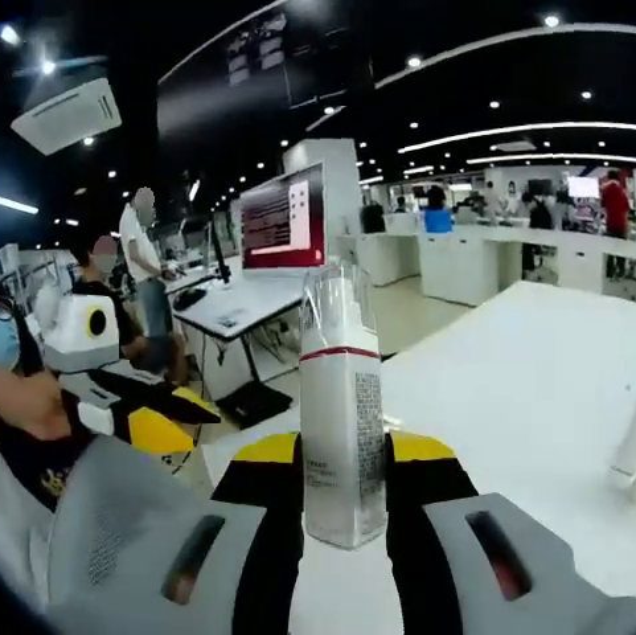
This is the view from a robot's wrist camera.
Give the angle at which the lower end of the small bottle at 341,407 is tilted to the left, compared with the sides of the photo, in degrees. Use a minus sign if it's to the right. -3
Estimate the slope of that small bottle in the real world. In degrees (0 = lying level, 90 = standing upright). 51 degrees
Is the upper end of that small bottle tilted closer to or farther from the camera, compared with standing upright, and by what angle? Farther from the camera by 38 degrees
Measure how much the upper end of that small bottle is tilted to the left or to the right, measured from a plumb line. To the right by 10 degrees
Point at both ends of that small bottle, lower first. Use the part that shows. 349,548 and 335,262
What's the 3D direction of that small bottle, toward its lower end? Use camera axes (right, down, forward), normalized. (0.02, 0.95, -0.32)
